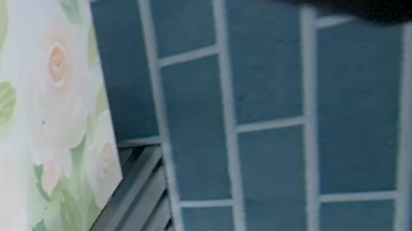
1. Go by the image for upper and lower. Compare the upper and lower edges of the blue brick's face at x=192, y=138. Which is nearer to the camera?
Upper.
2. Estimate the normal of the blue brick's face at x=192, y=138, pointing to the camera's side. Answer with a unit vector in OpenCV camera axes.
[-0.10, 0.44, -0.89]
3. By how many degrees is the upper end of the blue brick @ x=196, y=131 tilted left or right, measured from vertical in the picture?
6 deg left.
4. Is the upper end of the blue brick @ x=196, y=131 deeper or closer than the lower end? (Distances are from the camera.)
Closer.
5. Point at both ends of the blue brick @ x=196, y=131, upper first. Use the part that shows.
x=188, y=59 and x=204, y=201
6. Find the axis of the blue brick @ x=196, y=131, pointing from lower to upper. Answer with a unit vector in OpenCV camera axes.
[-0.17, -0.89, -0.42]
